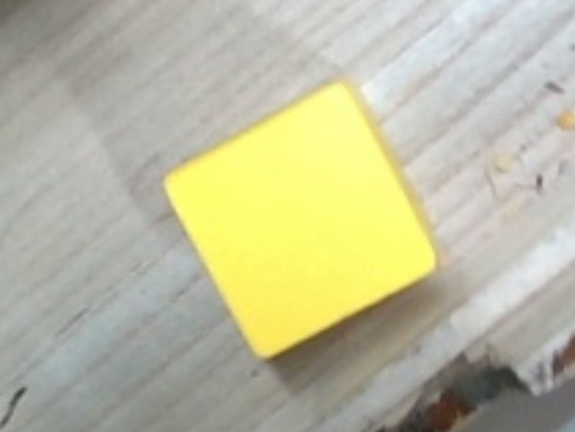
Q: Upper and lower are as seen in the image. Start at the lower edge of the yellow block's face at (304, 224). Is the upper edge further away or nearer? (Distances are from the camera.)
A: Nearer
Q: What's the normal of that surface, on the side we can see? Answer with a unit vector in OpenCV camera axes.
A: (-0.09, 0.17, -0.98)
